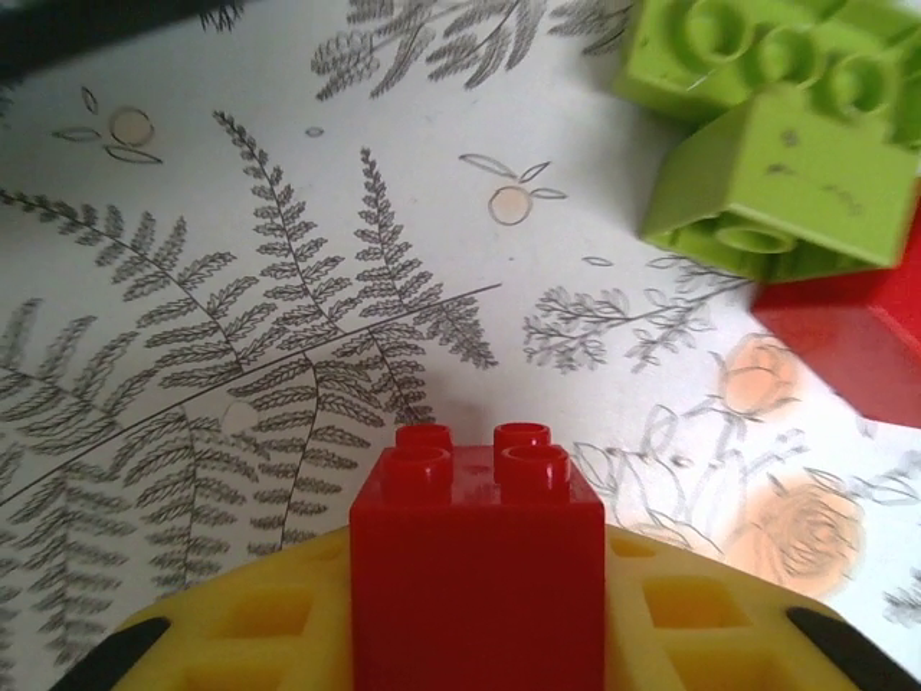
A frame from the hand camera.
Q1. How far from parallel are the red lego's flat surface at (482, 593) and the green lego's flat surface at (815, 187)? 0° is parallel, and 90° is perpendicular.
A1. 7 degrees

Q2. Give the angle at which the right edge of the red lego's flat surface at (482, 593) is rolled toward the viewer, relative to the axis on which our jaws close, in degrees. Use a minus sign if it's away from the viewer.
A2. -1

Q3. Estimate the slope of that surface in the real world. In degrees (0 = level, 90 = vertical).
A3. 7 degrees

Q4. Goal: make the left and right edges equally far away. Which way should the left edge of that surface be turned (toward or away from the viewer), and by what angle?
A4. Turn it 2 degrees away from the viewer

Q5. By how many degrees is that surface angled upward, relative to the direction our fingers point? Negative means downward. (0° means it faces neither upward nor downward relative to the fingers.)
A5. 22

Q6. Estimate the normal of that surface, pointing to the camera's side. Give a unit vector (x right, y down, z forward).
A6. [0.00, 0.06, -1.00]

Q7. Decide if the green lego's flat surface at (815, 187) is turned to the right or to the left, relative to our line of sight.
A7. To the right

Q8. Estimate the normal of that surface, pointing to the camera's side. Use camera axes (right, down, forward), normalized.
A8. [0.11, 0.01, -0.99]

